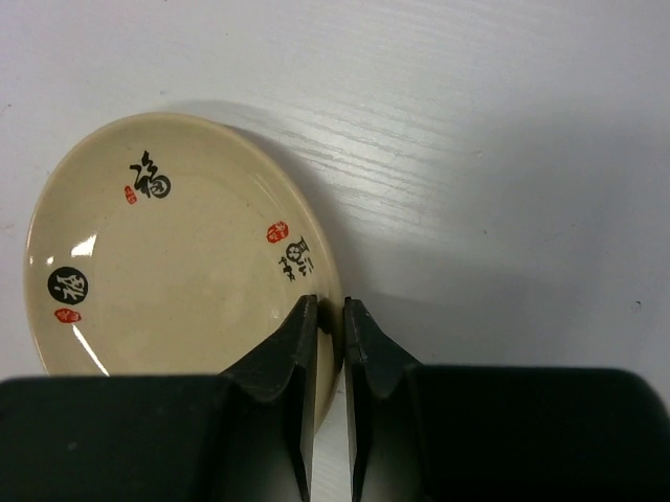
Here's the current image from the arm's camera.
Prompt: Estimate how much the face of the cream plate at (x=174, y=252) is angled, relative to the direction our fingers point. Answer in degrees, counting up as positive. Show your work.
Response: Normal (right, down, forward): (-0.23, 0.23, -0.95)
Fingers: (0.00, -0.76, 0.65)
Result: 36

